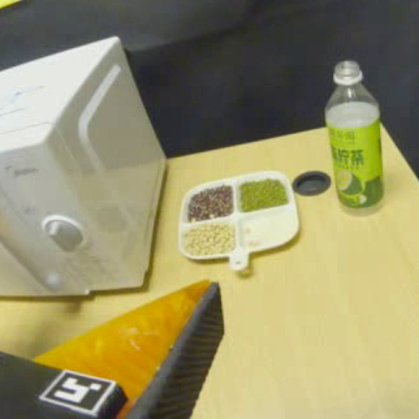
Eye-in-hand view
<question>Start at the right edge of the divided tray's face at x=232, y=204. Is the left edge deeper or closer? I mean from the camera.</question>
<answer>deeper</answer>
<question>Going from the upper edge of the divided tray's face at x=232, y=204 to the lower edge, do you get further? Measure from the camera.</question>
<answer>no</answer>
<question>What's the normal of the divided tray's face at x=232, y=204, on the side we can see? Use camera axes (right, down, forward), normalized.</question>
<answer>x=-0.30, y=-0.71, z=-0.64</answer>
